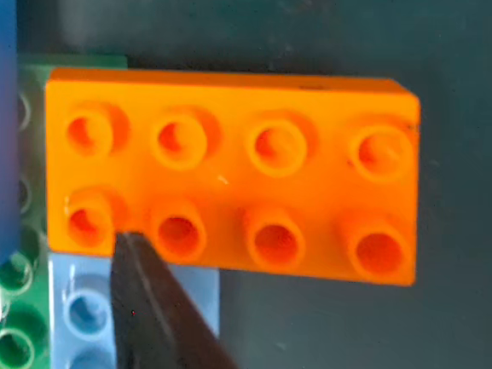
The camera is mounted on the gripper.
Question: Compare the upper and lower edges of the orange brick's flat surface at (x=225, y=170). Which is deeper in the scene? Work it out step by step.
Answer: Normal (right, down, forward): [0.23, 0.34, -0.91]
Result: lower

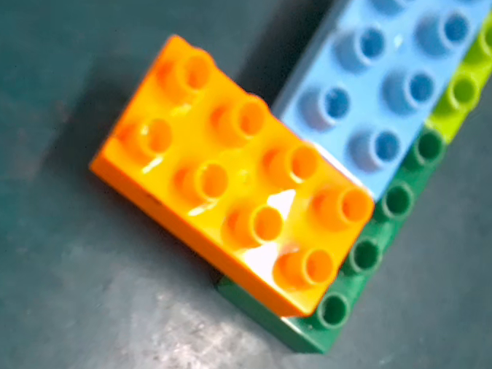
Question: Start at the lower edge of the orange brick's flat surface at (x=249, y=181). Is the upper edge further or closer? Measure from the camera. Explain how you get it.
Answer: Normal (right, down, forward): [0.54, -0.27, -0.80]
Result: further

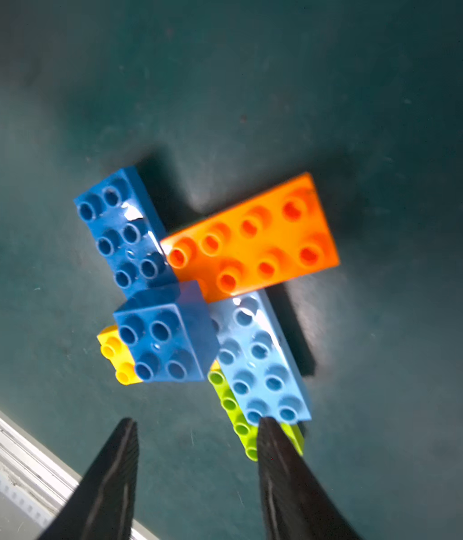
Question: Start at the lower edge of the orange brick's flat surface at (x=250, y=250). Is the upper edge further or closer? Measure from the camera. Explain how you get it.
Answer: Normal (right, down, forward): [-0.24, 0.33, -0.91]
Result: closer

